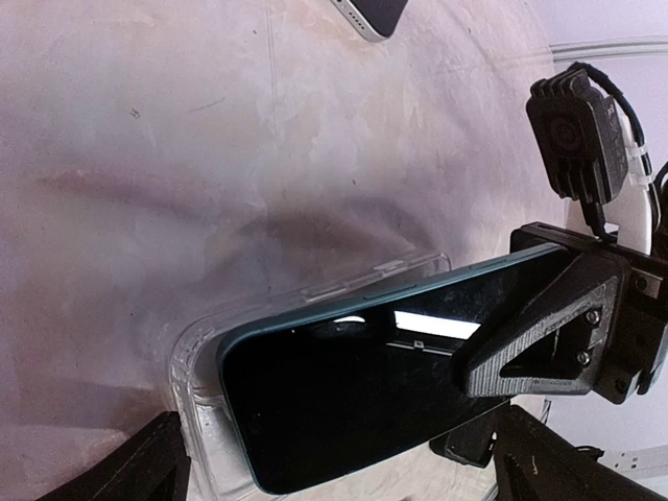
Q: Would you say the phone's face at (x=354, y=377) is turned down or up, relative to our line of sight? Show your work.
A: Normal (right, down, forward): (0.36, 0.22, -0.91)
Result: Down.
